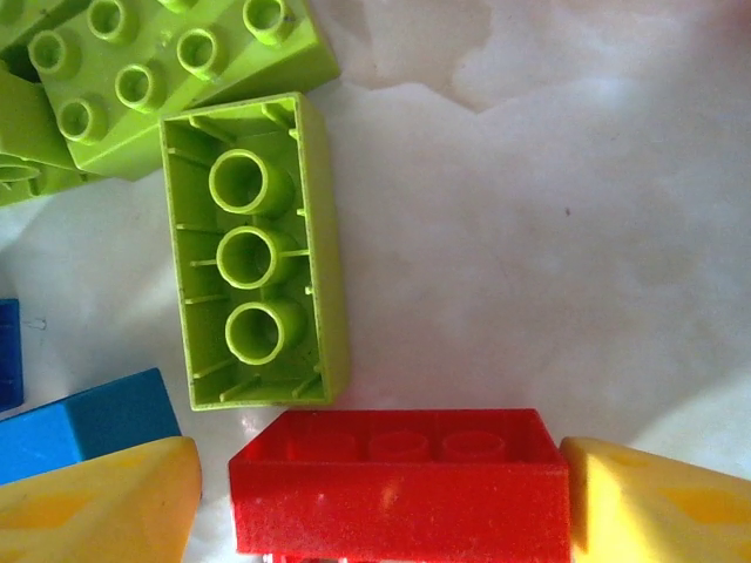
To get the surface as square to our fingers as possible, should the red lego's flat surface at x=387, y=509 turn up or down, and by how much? Turn it 27 degrees down
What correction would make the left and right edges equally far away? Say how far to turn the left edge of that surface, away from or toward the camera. Turn it 8 degrees toward the camera
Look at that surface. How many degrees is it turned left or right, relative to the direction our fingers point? 10 degrees left
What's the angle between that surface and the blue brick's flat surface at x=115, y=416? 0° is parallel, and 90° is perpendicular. 87 degrees
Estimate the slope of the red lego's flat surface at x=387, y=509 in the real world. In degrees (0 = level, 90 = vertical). 5 degrees
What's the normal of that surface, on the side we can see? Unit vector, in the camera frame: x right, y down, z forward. [-0.15, -0.03, -0.99]
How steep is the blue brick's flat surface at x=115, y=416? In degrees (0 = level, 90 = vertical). 89 degrees
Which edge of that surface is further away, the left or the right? The right edge
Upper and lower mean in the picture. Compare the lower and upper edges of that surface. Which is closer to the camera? The lower edge
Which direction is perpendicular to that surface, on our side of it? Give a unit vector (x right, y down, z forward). [0.94, -0.29, -0.19]
